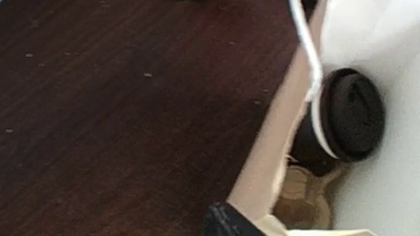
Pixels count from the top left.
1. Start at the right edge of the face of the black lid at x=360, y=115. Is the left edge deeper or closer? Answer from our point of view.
Closer
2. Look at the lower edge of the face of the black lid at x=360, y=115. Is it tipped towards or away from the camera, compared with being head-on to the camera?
Towards the camera
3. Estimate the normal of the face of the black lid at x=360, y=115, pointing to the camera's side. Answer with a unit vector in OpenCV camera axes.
x=0.41, y=-0.19, z=-0.90
